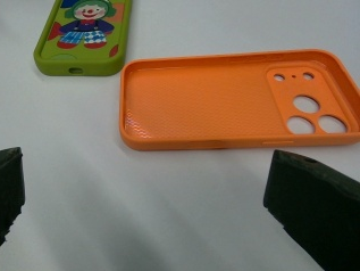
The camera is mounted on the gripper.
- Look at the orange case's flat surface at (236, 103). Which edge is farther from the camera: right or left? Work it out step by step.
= Normal (right, down, forward): (0.12, -0.51, -0.85)
Result: right
